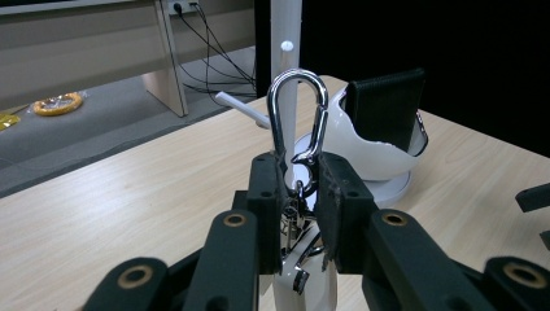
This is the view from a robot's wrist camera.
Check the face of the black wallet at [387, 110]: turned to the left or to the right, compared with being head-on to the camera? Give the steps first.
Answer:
Normal (right, down, forward): x=0.37, y=0.46, z=-0.81
Result: Right.
